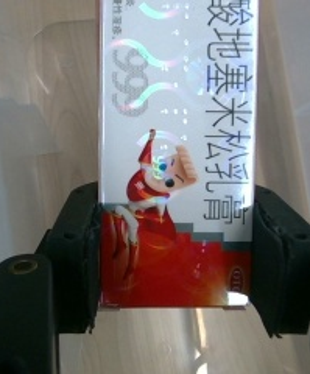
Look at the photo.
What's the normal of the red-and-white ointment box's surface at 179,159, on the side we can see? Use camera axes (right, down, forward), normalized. (0.03, 0.05, -1.00)
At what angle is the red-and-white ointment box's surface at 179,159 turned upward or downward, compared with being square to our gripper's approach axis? 14° up
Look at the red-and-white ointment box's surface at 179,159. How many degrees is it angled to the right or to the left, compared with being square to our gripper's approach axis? 1° left
